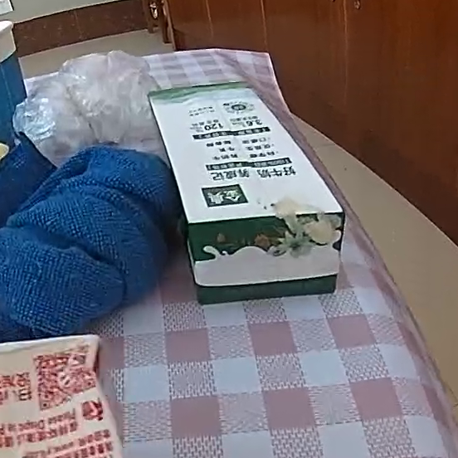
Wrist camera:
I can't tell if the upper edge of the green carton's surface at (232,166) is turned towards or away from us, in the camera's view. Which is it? Away.
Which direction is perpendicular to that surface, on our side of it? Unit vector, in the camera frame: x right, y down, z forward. [-0.03, -0.81, -0.59]
